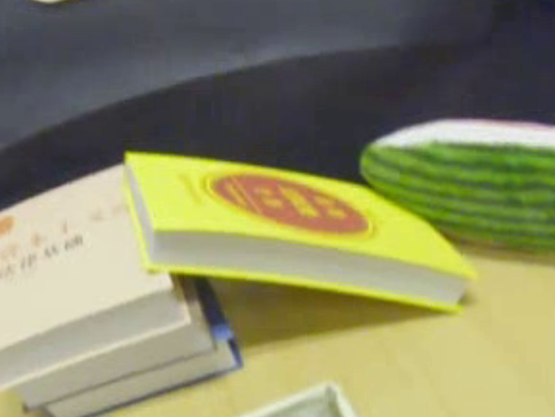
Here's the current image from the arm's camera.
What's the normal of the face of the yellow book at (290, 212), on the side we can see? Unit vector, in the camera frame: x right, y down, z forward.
[0.27, -0.89, -0.38]
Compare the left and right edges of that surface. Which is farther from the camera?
Right.
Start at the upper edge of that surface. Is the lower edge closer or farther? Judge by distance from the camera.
Closer.
